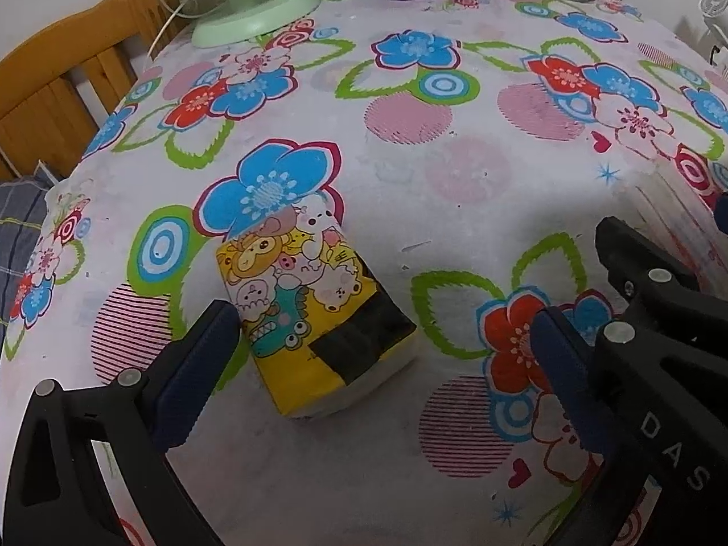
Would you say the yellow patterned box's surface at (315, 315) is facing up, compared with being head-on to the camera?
yes

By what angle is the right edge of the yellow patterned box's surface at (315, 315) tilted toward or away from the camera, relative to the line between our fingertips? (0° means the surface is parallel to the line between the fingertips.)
5 degrees toward the camera

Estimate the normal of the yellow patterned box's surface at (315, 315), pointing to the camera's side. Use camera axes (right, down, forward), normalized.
(-0.11, -0.47, -0.87)

